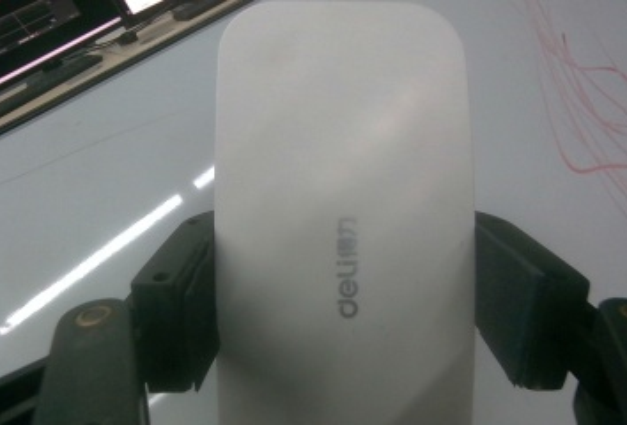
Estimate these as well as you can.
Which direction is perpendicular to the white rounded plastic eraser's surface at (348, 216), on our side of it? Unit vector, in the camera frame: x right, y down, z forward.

[0.05, -0.13, -0.99]

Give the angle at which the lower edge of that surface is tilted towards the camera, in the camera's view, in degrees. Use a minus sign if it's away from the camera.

7

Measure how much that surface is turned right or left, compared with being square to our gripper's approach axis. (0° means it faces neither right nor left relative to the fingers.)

Right by 1°.

